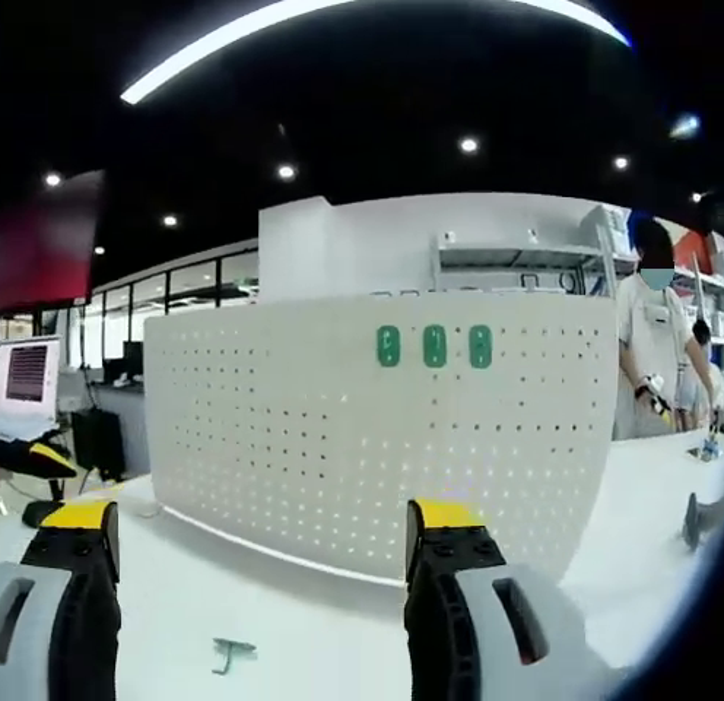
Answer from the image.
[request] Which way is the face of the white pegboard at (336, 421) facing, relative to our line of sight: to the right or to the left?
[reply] left
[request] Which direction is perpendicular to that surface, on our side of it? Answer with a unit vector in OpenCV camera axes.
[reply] (-0.24, 0.00, -0.97)
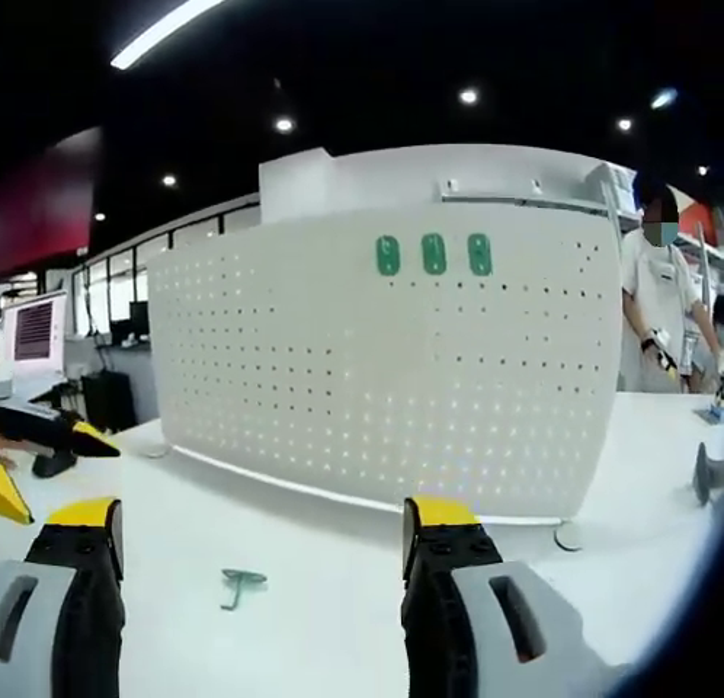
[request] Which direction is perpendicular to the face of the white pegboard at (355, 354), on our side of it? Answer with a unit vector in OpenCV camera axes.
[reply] (-0.26, 0.13, -0.96)
